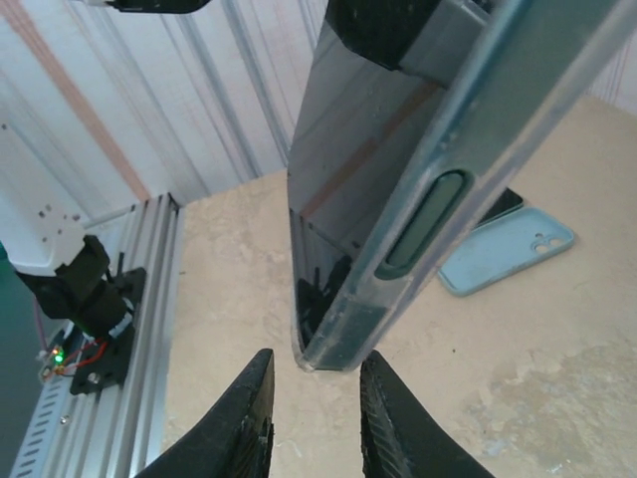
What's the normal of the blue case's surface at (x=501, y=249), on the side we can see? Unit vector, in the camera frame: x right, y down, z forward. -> [-0.28, -0.70, -0.65]
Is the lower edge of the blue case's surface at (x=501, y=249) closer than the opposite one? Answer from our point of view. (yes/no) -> Yes
